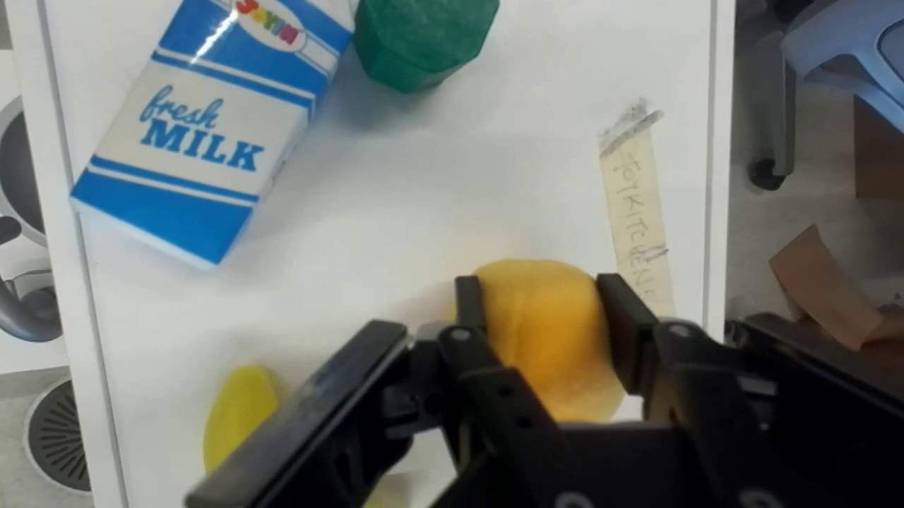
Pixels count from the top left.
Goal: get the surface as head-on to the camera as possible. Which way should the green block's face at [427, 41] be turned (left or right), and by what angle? Turn it 14° left.
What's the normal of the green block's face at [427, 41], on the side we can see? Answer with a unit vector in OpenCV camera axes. [0.28, 0.30, -0.91]
